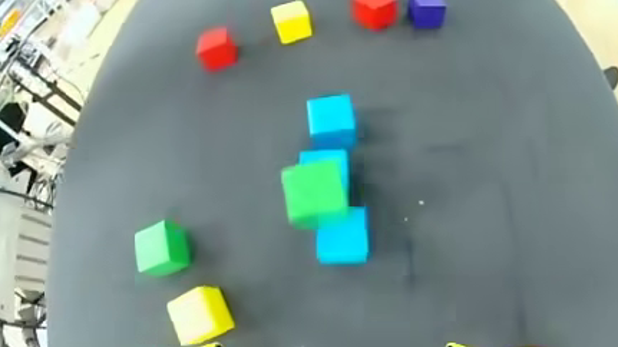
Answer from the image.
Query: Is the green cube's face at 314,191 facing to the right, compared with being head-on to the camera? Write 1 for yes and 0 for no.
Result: 0
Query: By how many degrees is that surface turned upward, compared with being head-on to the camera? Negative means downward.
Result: 19
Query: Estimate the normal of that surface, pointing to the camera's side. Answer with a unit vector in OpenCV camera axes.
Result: (-0.16, -0.38, -0.91)
